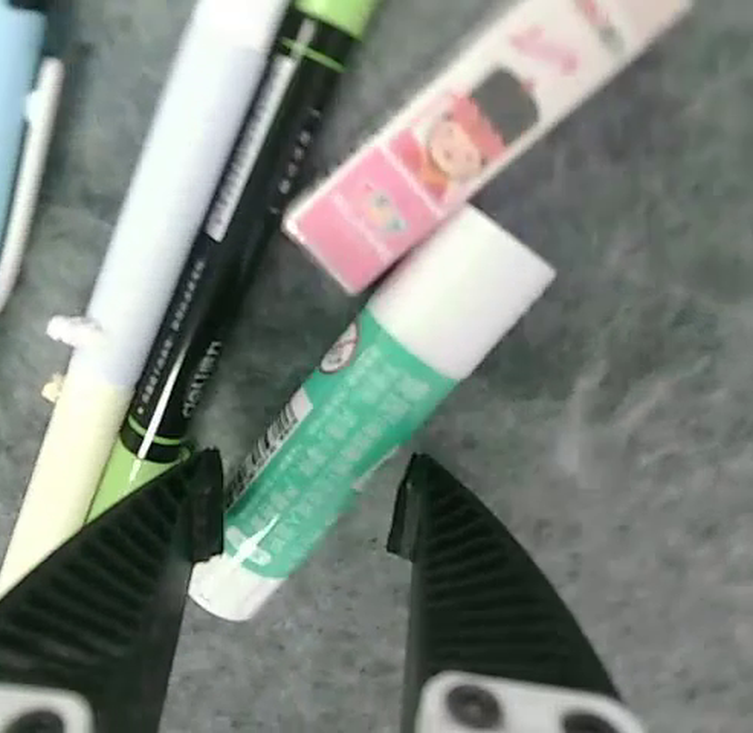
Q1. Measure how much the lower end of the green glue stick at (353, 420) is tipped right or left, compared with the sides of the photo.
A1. 40 deg left.

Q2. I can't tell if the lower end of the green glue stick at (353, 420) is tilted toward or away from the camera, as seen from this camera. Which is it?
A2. Away.

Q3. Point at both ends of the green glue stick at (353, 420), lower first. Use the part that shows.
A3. (200, 606) and (508, 233)

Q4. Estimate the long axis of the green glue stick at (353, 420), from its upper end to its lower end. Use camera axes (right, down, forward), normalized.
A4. (-0.61, 0.76, 0.22)

